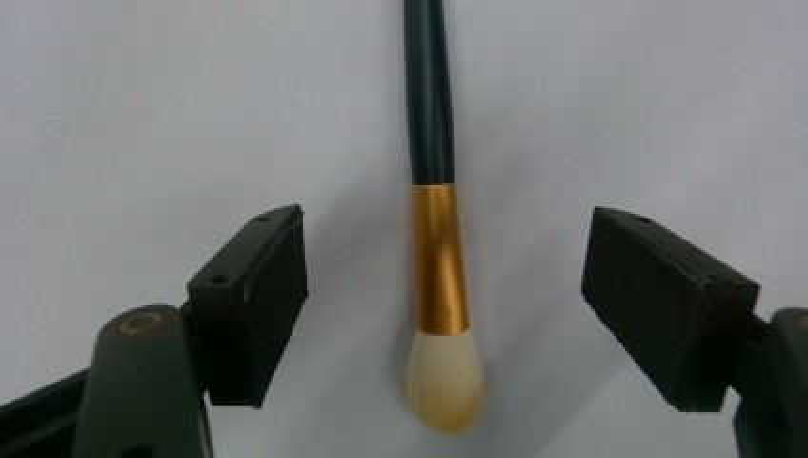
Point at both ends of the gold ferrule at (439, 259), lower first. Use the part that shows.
(443, 335) and (435, 185)
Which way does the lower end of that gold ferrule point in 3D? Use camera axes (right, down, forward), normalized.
x=0.07, y=0.98, z=0.20
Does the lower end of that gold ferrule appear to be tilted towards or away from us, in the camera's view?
Away.
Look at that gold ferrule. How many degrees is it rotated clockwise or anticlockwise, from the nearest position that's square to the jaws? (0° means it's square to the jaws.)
Anticlockwise by 4°.
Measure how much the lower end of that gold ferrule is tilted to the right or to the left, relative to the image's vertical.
Right by 3°.
